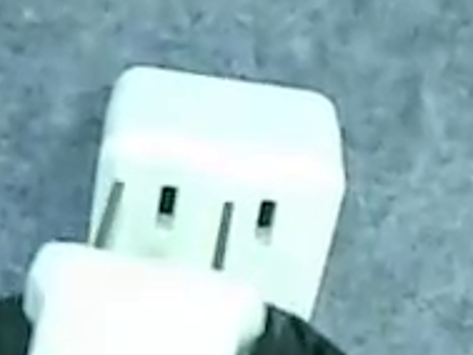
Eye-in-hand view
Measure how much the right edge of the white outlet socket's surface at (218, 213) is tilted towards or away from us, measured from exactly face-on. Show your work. Normal (right, down, forward): x=0.04, y=0.45, z=-0.89
Result: away from us by 2 degrees
